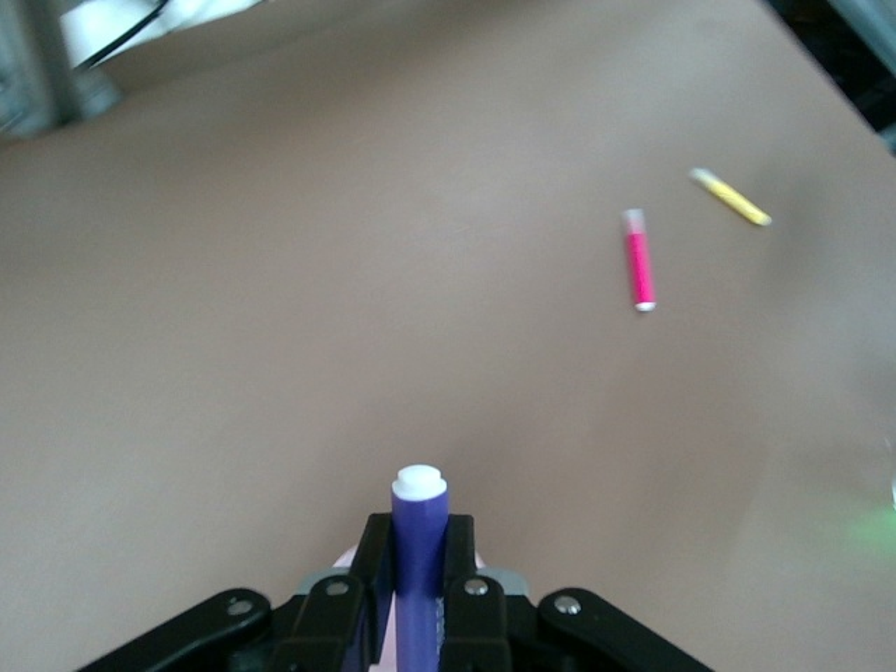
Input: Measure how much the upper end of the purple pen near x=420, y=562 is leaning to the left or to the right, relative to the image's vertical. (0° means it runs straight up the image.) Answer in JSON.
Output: {"direction": "left", "degrees": 1}
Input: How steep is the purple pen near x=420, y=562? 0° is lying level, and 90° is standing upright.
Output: 22 degrees
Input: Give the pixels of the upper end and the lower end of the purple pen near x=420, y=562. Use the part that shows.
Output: x=419, y=465 and x=421, y=671
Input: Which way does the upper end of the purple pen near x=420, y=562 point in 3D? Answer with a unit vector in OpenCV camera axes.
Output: [-0.01, -1.00, -0.04]
